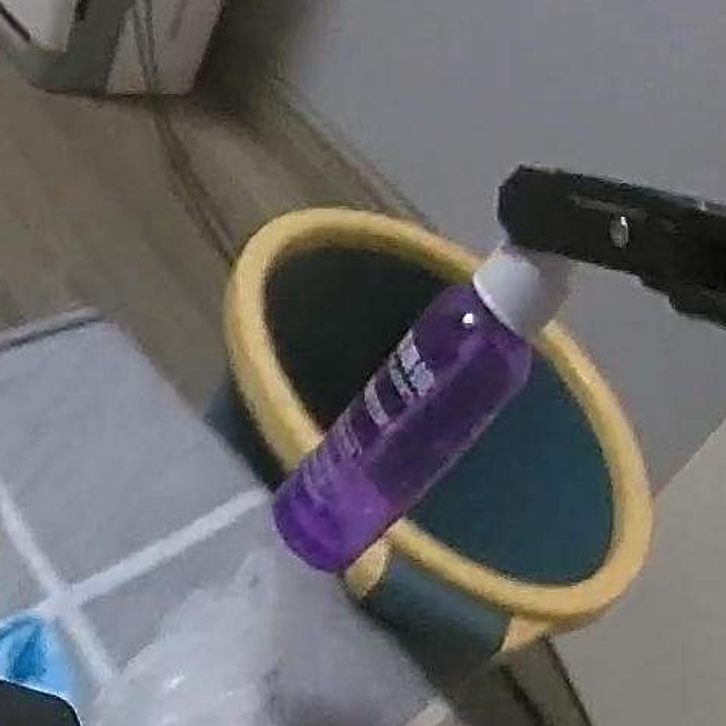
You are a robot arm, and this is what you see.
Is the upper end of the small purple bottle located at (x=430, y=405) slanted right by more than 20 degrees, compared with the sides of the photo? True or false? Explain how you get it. Ends: upper (x=550, y=247); lower (x=297, y=556)
Result: true
